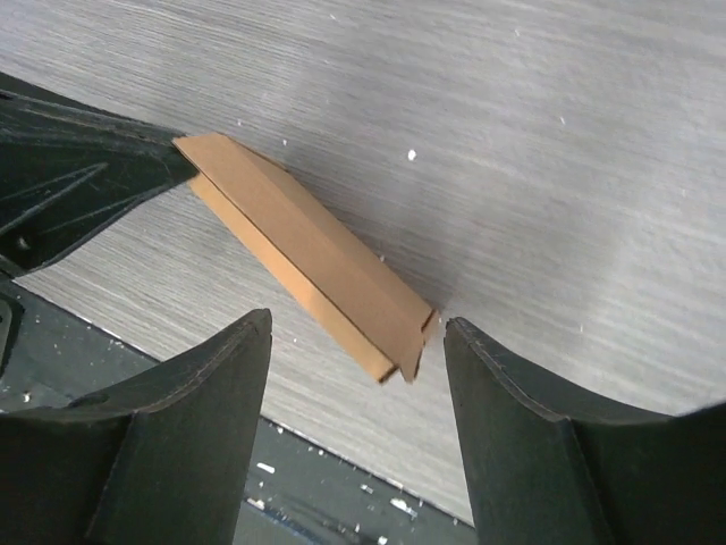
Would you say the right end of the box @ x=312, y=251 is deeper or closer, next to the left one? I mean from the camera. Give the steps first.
Ends: right x=427, y=364; left x=187, y=128
Axis, left to right (right, down, forward): [0.71, 0.69, -0.12]
Result: closer
